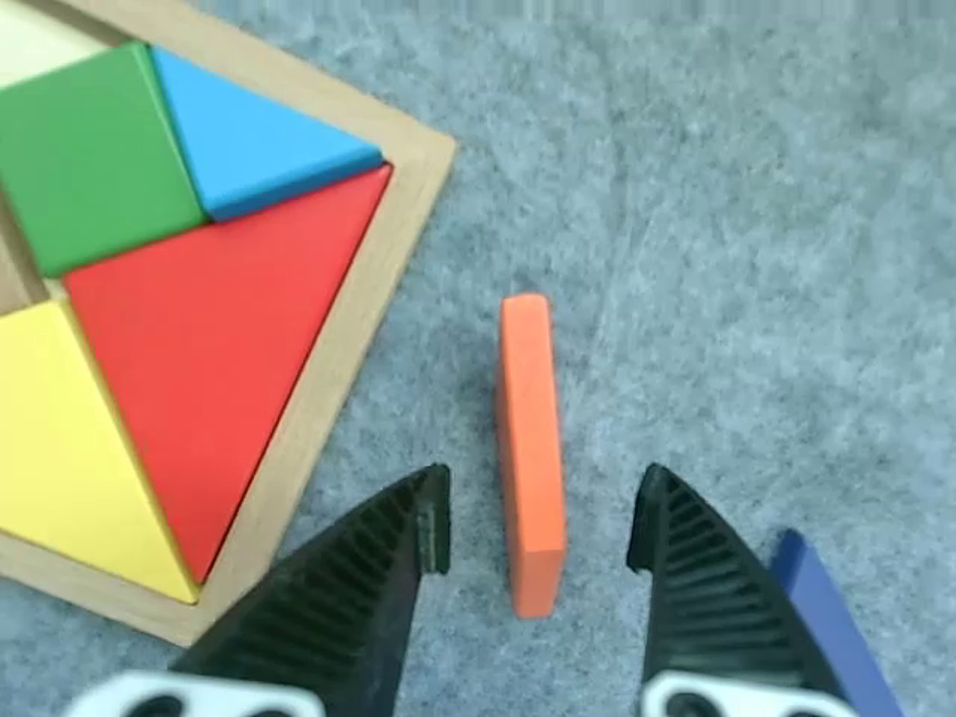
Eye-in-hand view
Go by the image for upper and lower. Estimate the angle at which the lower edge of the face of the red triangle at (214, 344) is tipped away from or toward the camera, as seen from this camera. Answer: Away from the camera by 8°
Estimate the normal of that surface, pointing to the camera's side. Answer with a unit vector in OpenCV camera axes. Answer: (0.05, 0.14, -0.99)
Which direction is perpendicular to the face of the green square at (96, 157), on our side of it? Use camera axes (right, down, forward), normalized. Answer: (0.05, 0.11, -0.99)
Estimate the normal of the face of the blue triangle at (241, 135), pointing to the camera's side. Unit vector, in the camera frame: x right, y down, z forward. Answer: (0.10, 0.01, -0.99)
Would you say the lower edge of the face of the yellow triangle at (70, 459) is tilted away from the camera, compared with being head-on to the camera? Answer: Yep
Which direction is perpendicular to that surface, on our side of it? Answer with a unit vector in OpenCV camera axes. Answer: (0.03, 0.14, -0.99)
